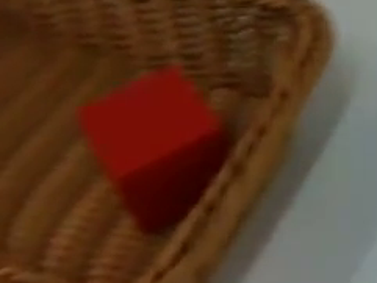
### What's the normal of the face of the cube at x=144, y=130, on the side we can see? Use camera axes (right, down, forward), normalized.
[-0.23, -0.64, -0.74]

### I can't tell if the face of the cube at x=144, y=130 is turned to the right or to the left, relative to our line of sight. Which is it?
left

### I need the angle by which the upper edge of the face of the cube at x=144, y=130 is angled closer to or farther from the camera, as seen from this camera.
42 degrees farther

